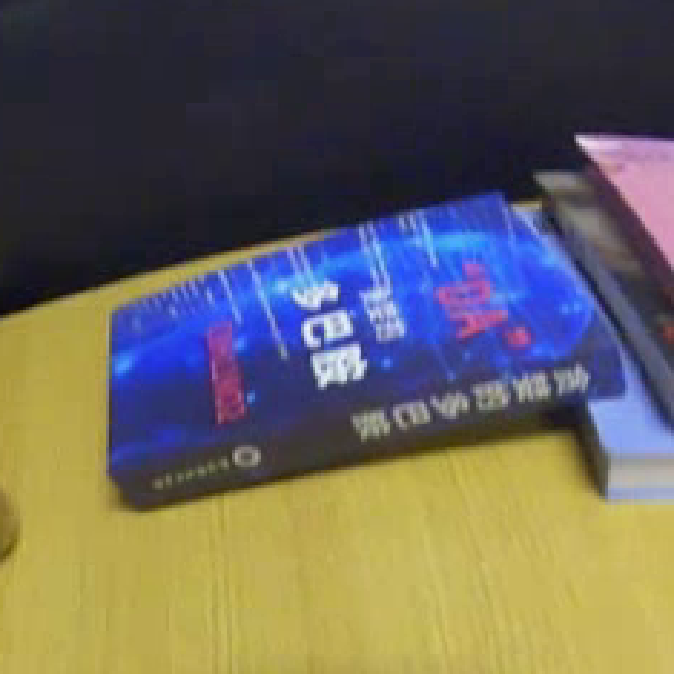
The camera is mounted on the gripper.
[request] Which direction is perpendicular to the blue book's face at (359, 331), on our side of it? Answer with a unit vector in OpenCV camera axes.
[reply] [-0.36, -0.73, -0.58]
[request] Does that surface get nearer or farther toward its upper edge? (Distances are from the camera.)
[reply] farther
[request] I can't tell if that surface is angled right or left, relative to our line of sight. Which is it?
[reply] left
